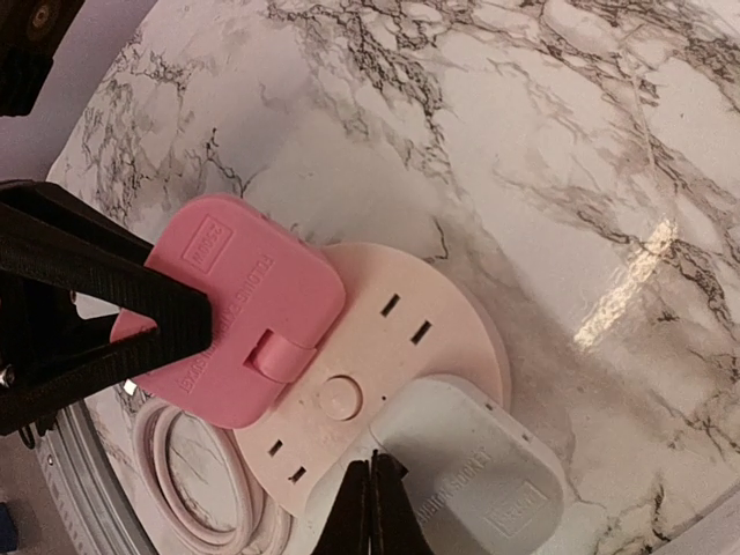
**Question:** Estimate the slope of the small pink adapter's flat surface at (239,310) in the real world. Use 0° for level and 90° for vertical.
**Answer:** 49 deg

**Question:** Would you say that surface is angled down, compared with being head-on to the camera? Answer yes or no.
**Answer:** yes

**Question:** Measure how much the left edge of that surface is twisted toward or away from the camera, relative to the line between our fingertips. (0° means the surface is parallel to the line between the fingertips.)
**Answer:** 14 deg toward

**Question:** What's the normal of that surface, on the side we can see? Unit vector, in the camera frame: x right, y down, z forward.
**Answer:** [0.27, 0.31, -0.91]

